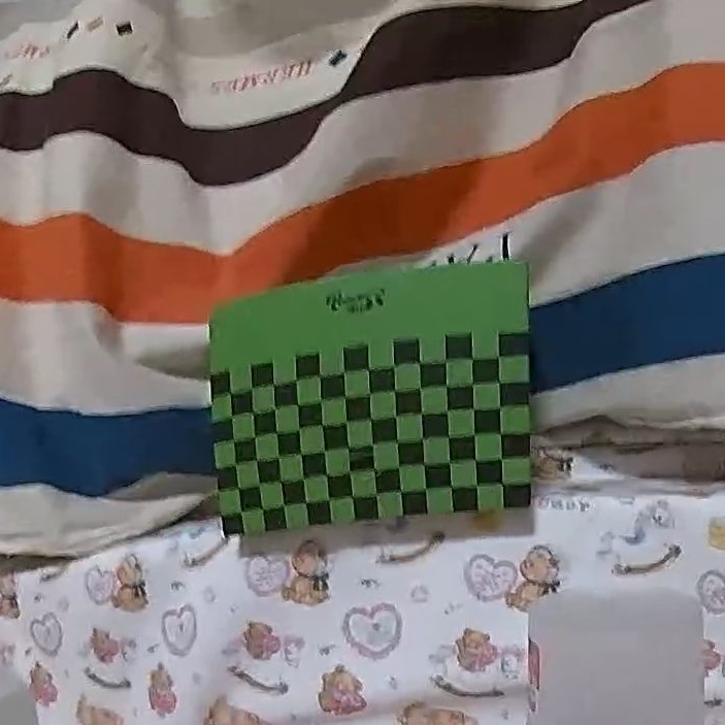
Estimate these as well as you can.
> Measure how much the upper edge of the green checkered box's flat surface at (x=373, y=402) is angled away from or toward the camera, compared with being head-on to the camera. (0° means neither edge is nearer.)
0 degrees
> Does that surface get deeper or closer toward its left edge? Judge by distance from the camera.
Deeper
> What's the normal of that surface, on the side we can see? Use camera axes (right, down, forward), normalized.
[-0.24, -0.07, -0.97]
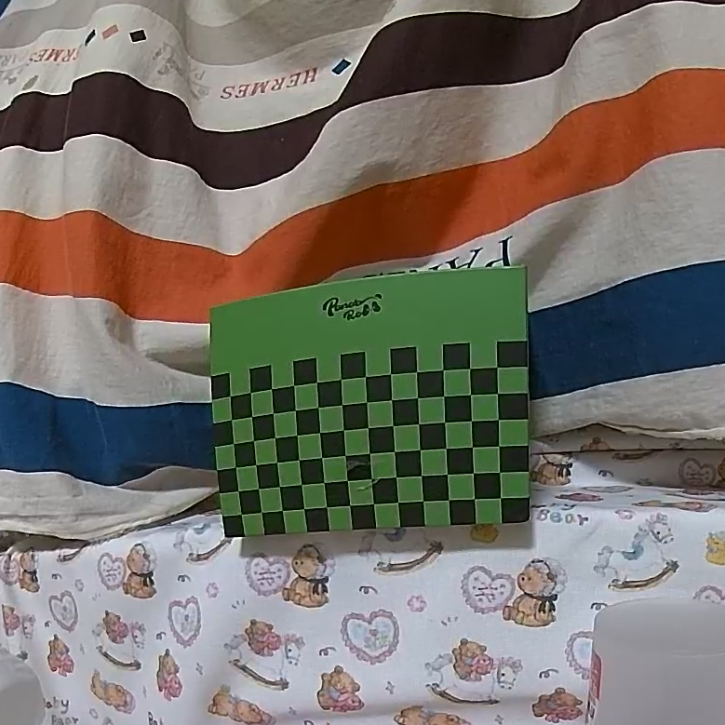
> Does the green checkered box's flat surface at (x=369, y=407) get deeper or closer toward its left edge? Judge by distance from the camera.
Deeper
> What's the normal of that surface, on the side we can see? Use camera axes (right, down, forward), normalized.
[-0.28, -0.05, -0.96]
